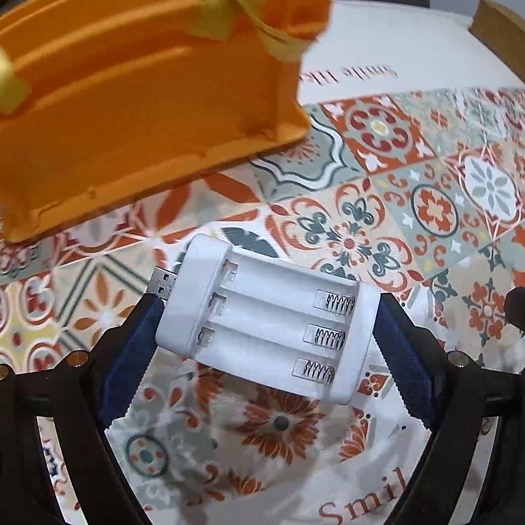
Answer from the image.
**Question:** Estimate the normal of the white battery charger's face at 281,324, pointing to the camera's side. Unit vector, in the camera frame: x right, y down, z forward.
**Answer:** [-0.05, -0.28, -0.96]

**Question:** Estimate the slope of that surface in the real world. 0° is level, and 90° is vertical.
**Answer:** 6°

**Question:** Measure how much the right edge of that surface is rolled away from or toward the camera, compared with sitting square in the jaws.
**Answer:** toward by 3°

